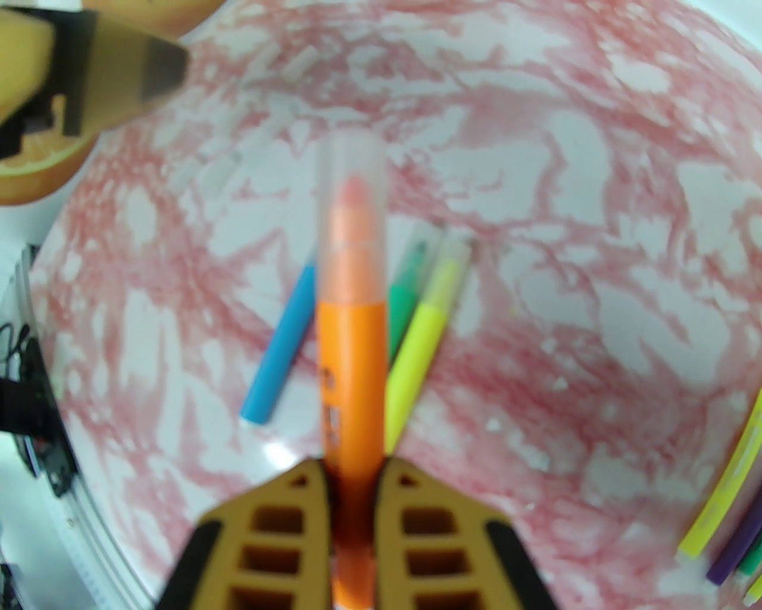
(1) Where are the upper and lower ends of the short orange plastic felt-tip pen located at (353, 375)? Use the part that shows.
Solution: (353, 130) and (354, 609)
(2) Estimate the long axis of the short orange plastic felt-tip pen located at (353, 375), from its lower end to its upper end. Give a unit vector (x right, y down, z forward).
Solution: x=0.01, y=-0.99, z=-0.11
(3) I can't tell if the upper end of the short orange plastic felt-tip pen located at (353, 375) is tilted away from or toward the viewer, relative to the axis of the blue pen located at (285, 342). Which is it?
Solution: toward
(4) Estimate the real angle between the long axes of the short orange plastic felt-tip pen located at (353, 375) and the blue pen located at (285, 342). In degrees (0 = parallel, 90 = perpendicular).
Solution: 25 degrees
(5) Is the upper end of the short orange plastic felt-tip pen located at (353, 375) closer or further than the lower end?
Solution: closer
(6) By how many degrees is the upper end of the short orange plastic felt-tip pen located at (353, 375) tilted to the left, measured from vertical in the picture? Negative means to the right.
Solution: 0
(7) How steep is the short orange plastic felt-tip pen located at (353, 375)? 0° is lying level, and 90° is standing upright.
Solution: 21 degrees
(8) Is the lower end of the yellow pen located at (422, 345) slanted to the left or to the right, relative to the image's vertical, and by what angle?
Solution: left by 21 degrees
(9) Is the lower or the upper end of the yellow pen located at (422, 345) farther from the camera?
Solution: upper
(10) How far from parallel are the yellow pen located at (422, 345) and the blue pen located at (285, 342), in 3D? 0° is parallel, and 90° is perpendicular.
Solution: 4 degrees
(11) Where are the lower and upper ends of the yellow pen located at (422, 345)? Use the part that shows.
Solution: (378, 449) and (461, 238)
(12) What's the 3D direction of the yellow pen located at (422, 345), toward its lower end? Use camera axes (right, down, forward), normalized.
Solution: x=-0.37, y=0.91, z=-0.19
